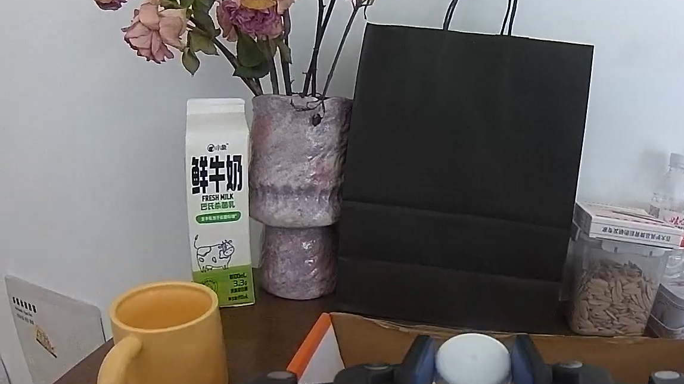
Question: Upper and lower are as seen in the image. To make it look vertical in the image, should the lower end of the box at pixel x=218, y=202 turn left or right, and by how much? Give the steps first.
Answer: Ends: lower x=227, y=307; upper x=218, y=97
Result: Turn it left by 3°

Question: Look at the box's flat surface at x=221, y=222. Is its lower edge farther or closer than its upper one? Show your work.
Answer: Normal (right, down, forward): x=0.36, y=0.17, z=-0.92
Result: Farther

